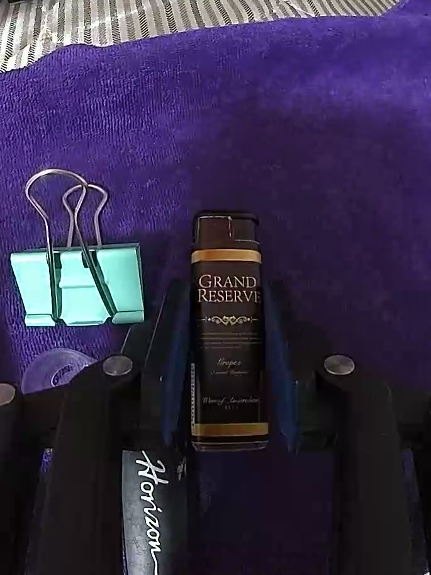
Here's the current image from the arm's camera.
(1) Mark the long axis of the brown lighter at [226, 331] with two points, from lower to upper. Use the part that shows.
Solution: [227, 451] and [225, 211]
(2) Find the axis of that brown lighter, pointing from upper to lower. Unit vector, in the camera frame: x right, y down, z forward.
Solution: x=0.00, y=0.97, z=-0.25
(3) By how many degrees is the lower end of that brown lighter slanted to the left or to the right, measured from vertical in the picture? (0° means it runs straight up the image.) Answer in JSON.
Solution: {"direction": "none", "degrees": 0}
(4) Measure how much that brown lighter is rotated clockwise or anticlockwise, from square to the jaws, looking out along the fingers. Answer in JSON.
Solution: {"direction": "anticlockwise", "degrees": 1}
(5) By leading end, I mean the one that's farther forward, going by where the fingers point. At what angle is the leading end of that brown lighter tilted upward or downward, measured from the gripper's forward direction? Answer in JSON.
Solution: {"direction": "up", "degrees": 46}
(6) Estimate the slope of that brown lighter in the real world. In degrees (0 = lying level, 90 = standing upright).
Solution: 0 deg.
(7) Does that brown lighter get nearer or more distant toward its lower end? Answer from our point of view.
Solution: Nearer.
